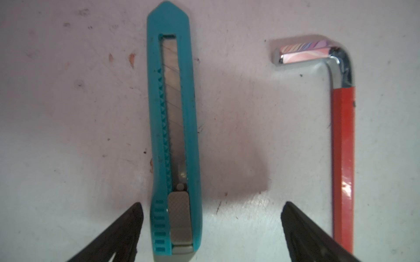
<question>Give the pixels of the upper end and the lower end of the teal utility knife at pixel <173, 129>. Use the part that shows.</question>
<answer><165, 1> and <181, 255></answer>
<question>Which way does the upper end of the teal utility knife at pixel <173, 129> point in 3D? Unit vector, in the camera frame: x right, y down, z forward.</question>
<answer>(-0.04, -0.99, -0.12)</answer>
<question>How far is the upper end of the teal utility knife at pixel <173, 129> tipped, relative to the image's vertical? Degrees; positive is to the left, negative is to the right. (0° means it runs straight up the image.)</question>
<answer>4</answer>
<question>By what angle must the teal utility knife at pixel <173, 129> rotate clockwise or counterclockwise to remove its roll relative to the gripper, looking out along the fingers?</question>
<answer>turn it CW by 2°</answer>
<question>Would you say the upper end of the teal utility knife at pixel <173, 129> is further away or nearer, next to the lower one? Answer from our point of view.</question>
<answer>nearer</answer>
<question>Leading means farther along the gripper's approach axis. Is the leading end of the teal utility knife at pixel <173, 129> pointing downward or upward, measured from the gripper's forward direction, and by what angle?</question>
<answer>up by 69°</answer>
